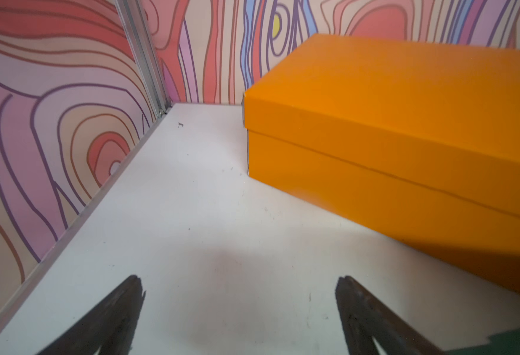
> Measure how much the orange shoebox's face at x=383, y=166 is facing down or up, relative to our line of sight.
37° down
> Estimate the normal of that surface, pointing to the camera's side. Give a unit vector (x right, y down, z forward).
(-0.46, 0.63, -0.62)
